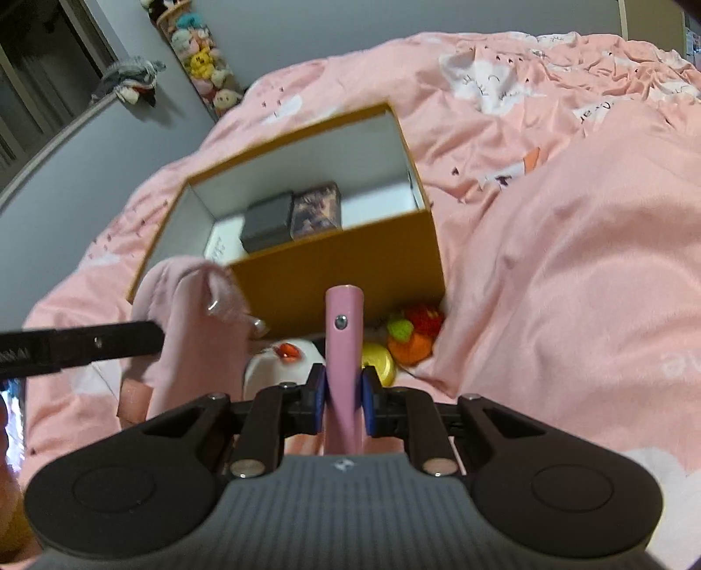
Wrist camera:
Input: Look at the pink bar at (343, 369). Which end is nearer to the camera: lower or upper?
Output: The lower end
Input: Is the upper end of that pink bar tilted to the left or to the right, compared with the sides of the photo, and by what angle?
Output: 0 degrees
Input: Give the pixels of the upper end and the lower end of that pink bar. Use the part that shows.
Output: (343, 285) and (343, 454)
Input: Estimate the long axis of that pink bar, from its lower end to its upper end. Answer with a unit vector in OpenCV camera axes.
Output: [-0.01, -0.91, 0.41]
